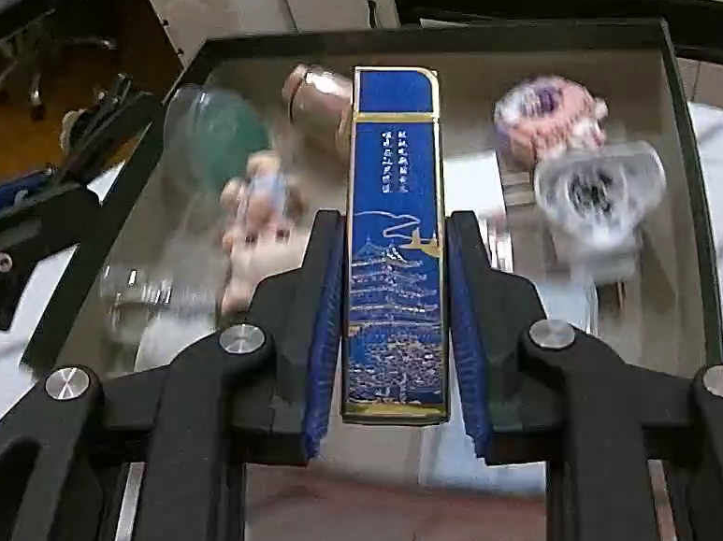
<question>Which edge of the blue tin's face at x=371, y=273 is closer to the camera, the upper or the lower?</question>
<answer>Lower</answer>
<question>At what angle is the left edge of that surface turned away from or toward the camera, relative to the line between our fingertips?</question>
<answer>1 deg away</answer>
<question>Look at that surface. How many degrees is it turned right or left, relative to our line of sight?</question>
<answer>2 deg left</answer>
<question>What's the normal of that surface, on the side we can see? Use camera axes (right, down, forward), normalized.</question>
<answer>(-0.05, -0.32, -0.95)</answer>
